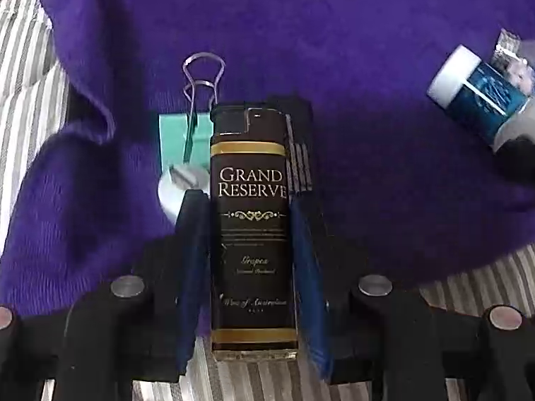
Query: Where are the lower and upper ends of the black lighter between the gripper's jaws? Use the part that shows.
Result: column 253, row 359 and column 245, row 103
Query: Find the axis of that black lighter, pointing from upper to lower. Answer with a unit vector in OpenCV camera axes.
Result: x=0.05, y=0.94, z=-0.33
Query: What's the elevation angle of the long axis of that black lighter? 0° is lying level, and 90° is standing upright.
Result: 4 degrees
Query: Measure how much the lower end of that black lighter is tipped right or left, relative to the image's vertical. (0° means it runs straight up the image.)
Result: Right by 2 degrees
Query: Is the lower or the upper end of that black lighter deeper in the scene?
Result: The upper end
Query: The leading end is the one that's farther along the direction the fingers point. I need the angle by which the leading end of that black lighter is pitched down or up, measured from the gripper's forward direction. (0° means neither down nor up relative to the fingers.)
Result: Up by 41 degrees
